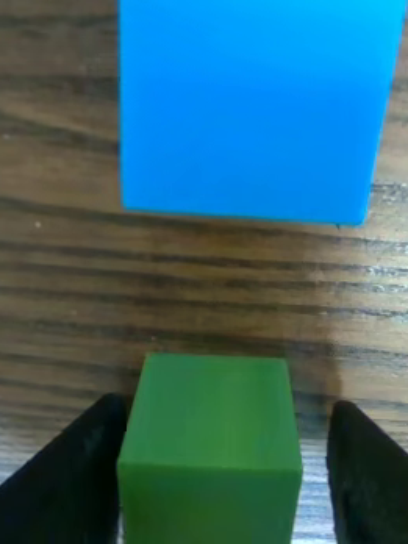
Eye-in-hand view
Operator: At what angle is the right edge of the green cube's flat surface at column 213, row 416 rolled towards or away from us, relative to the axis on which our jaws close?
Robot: 5 degrees away from us
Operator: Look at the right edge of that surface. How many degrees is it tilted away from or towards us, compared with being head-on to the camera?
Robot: 3 degrees away from us
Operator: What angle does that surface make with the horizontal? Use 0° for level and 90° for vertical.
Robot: 84 degrees
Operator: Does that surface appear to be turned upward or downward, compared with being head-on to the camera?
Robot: Upward
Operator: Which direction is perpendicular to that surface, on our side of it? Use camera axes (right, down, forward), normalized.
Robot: [0.03, -0.86, -0.51]
